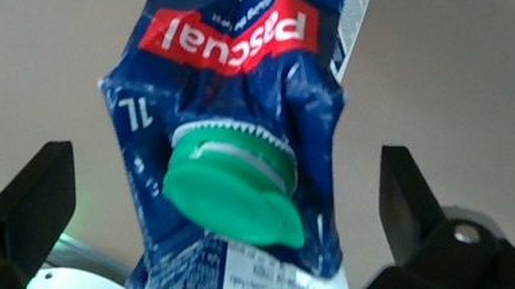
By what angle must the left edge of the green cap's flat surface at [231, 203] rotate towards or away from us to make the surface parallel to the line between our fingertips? Turn it 17° towards us
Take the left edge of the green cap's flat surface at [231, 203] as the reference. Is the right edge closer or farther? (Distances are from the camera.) Closer
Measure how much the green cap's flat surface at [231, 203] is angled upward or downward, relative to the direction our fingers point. 28° down
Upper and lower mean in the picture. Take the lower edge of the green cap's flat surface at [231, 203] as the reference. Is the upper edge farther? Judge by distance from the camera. No
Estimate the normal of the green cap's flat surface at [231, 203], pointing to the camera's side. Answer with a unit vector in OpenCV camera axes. (-0.30, 0.77, -0.57)
